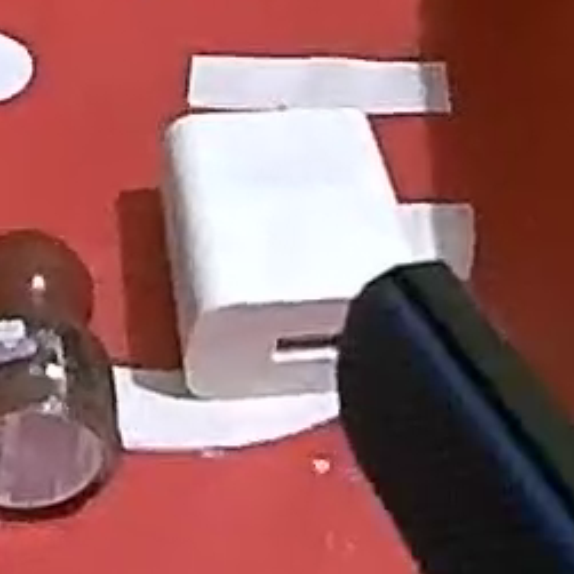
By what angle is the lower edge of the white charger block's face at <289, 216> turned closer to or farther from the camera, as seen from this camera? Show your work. Normal (right, down, forward): [0.10, -0.73, -0.68]
Result: 50° closer
